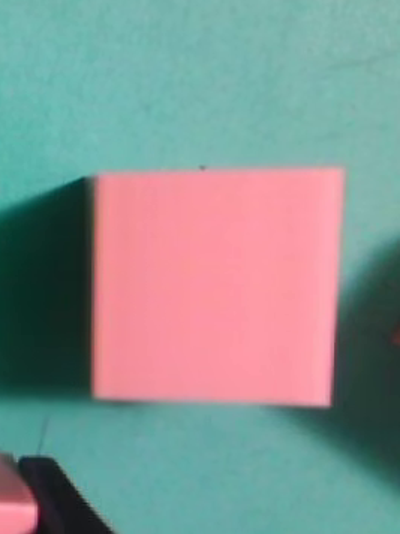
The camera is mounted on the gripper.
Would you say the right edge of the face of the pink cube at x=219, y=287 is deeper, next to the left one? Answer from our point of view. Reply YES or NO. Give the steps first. Normal (right, down, forward): x=0.17, y=0.10, z=-0.98
Result: YES
